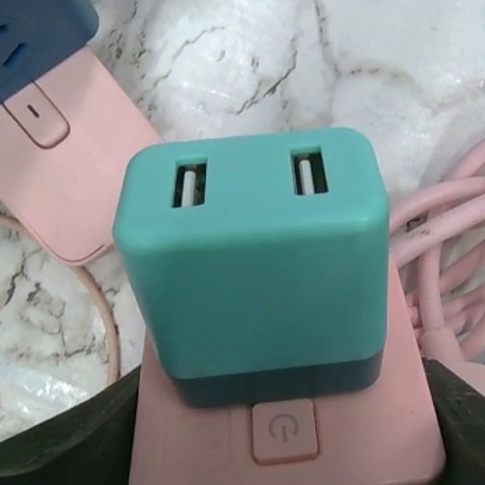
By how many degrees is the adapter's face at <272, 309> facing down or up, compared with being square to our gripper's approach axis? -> 7 degrees up
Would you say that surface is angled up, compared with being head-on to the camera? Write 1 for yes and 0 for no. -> 0
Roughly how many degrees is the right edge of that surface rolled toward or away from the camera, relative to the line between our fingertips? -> 5 degrees away
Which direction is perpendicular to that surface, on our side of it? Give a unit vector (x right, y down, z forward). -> [-0.02, 0.60, -0.80]
